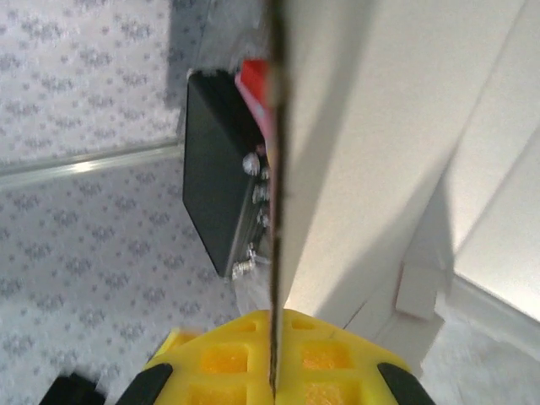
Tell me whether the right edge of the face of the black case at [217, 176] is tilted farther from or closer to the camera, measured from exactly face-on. Closer to the camera.
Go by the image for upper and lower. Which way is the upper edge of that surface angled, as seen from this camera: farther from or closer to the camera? Closer to the camera.
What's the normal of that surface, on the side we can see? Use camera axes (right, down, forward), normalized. [-0.84, 0.26, -0.47]
